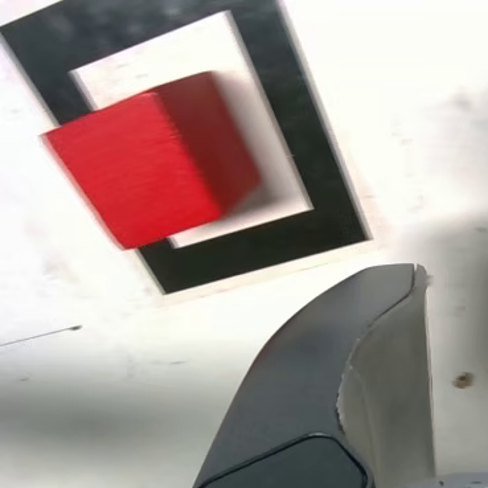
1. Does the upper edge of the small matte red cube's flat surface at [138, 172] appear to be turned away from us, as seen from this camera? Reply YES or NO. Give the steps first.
Normal (right, down, forward): x=-0.33, y=0.42, z=-0.84
Result: NO
